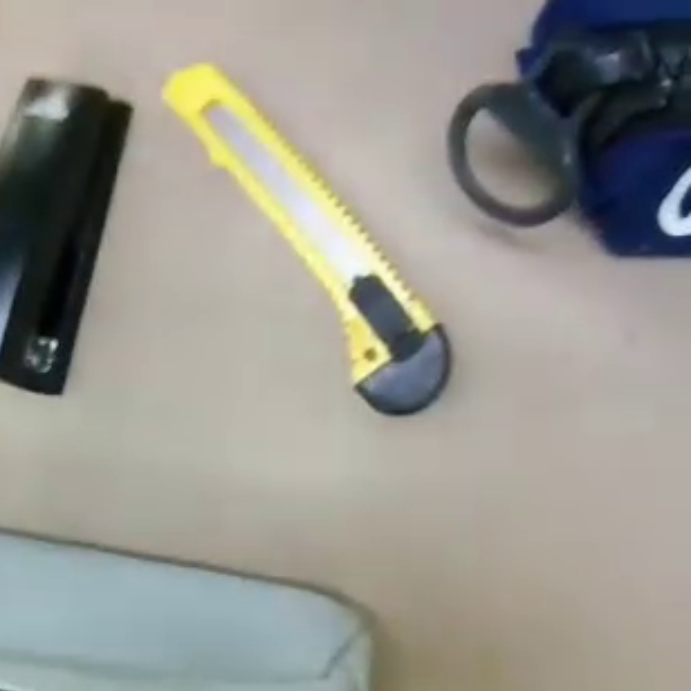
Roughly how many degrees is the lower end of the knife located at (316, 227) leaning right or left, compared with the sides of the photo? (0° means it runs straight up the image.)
right by 38 deg
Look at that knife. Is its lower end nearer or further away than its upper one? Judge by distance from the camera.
nearer
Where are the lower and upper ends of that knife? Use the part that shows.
(436, 399) and (181, 67)
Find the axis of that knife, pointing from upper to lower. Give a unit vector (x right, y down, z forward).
(0.56, 0.82, -0.12)
